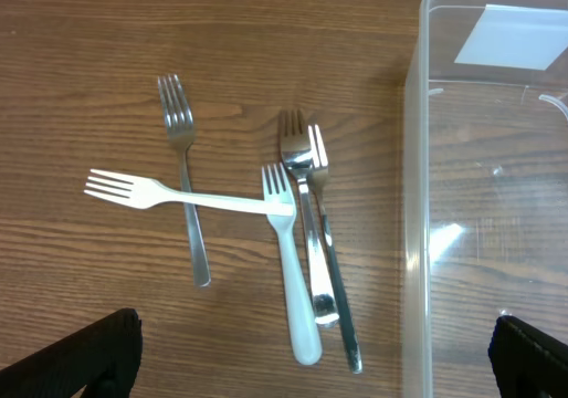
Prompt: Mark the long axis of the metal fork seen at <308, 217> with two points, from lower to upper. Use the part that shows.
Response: <328, 327> and <289, 110>

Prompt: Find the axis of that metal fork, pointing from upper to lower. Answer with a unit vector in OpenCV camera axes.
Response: [0.16, 0.97, -0.20]

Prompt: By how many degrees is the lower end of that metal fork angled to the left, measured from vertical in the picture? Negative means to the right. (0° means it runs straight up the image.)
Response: -10

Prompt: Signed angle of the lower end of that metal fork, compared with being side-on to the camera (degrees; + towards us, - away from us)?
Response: 9

